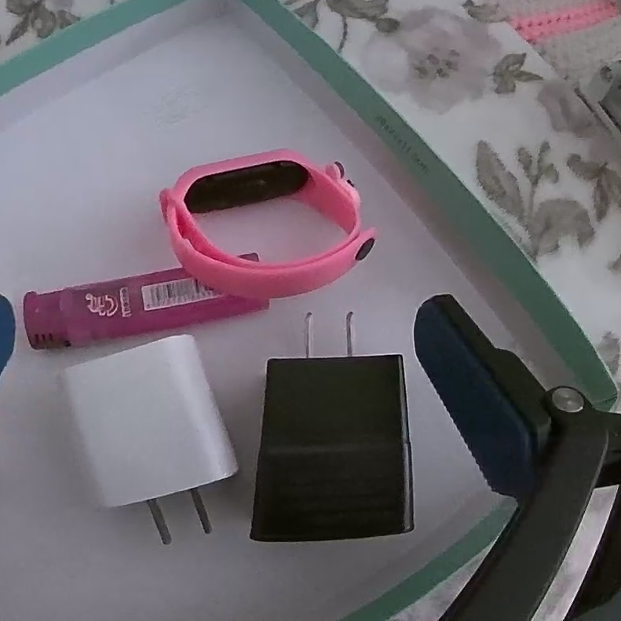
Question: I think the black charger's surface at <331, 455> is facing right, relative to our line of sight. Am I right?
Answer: yes

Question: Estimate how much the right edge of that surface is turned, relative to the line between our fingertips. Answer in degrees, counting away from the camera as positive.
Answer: -6

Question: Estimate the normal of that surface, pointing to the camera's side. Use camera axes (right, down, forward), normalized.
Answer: [0.09, -0.29, -0.95]

